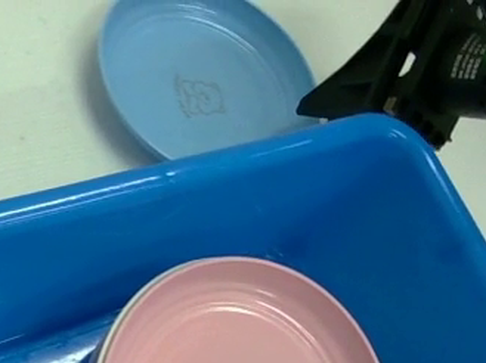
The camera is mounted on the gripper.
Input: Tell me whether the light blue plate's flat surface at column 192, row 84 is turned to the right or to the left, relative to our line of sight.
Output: To the right.
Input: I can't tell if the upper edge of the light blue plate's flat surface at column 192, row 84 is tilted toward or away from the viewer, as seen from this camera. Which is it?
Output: Away from the viewer.
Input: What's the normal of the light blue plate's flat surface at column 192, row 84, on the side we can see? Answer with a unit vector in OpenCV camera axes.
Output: [0.48, -0.50, -0.72]
